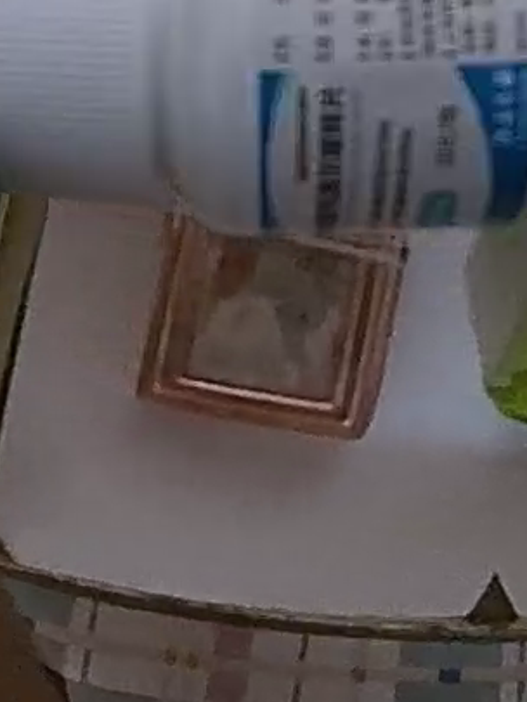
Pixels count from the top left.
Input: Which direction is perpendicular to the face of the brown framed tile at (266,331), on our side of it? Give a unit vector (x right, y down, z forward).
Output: x=-0.01, y=0.09, z=-1.00
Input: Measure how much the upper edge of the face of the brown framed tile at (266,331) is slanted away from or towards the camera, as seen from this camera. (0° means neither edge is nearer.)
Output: Towards by 4°
